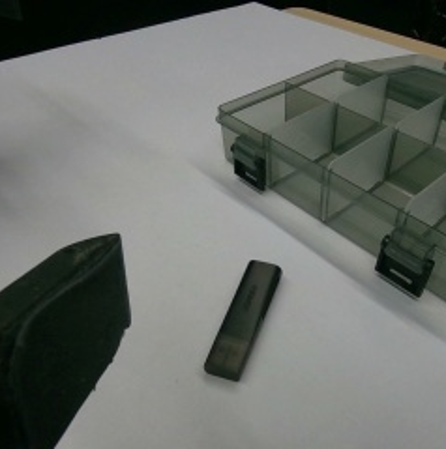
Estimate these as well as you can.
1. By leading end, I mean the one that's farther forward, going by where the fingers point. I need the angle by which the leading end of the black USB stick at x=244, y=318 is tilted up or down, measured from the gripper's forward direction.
up by 28 deg
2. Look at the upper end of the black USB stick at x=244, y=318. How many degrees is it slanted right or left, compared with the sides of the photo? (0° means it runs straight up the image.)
right by 23 deg
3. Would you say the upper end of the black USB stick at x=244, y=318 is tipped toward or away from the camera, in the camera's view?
away from the camera
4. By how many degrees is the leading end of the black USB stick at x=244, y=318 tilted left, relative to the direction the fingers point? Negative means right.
-19
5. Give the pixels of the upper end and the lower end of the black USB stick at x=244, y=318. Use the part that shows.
x=268, y=263 and x=219, y=377
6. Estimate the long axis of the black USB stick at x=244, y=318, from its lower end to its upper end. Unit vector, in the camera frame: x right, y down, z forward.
(0.39, -0.68, 0.62)
